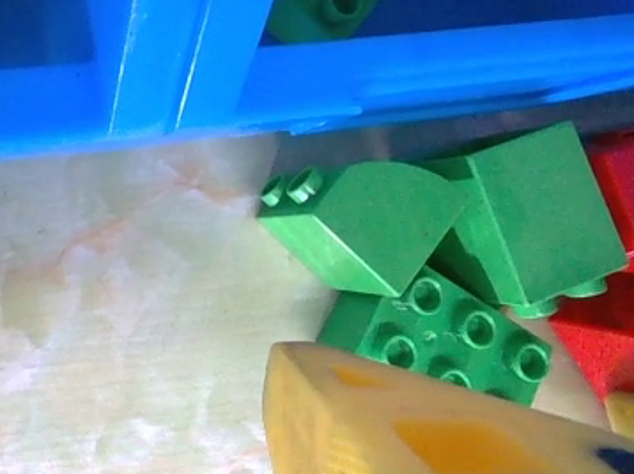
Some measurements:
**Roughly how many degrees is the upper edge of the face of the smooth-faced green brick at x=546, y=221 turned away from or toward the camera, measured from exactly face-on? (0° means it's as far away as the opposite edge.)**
Away by 4 deg

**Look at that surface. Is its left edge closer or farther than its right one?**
Closer

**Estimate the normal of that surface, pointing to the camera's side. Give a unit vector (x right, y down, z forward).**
[0.47, -0.02, -0.88]

